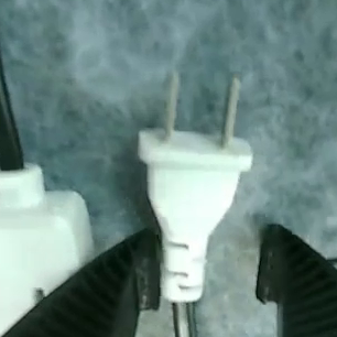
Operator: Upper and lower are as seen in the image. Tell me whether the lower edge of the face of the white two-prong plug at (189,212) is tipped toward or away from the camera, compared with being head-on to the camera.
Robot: away
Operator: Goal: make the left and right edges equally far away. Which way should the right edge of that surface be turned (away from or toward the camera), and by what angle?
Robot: turn it away from the camera by 1°
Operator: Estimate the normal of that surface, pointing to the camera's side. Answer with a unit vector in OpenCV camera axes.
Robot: x=-0.06, y=0.49, z=-0.87
